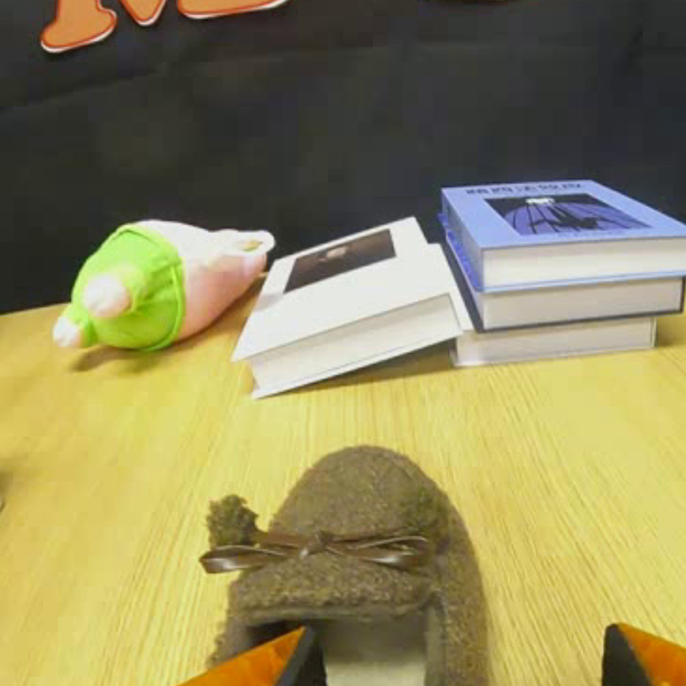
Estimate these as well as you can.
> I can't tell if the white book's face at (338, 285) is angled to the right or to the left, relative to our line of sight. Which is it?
To the left
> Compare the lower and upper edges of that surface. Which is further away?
The upper edge
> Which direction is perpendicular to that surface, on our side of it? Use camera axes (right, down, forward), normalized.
x=-0.36, y=-0.84, z=-0.40
